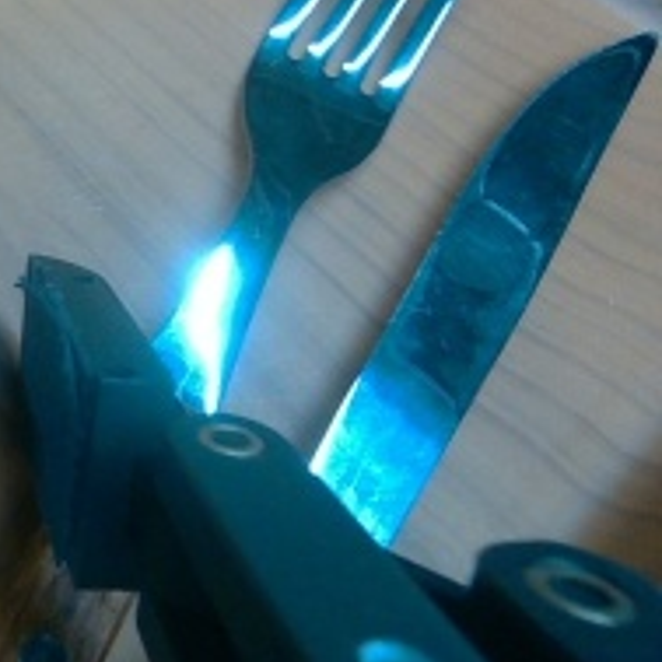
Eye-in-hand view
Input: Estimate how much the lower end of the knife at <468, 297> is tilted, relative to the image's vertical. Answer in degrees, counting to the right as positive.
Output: -29
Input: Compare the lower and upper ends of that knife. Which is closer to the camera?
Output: the lower end
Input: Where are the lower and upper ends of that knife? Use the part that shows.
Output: <342, 522> and <621, 28>
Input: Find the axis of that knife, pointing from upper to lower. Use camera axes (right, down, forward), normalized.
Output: [-0.42, 0.76, -0.51]
